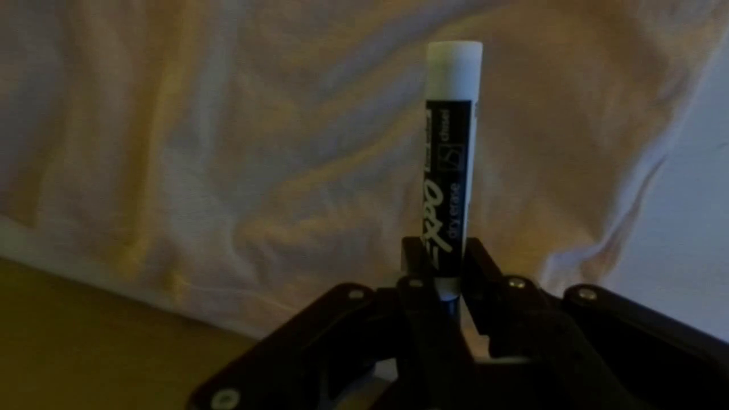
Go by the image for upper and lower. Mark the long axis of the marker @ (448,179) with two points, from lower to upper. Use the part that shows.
(441,312) and (456,41)
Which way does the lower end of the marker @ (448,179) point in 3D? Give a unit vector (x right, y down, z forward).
[0.01, 0.95, 0.32]
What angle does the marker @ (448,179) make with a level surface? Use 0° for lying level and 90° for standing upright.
3 degrees
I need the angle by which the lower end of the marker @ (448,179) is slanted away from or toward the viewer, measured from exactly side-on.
Away by 17 degrees
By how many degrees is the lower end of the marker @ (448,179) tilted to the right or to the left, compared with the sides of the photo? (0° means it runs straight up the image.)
Left by 3 degrees
